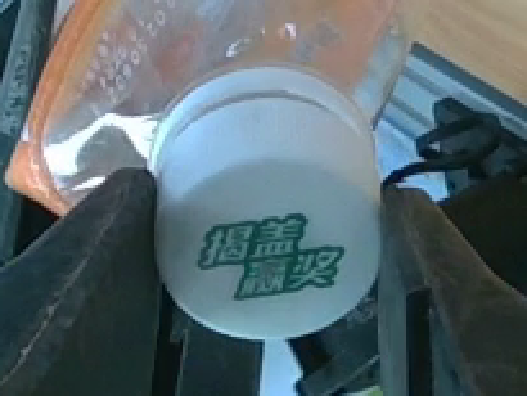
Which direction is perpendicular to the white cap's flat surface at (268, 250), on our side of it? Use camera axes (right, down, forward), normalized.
x=0.10, y=0.46, z=-0.88
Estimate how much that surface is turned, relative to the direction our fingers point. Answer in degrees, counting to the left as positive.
-10
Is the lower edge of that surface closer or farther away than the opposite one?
farther away
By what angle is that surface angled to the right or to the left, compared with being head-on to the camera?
7° right
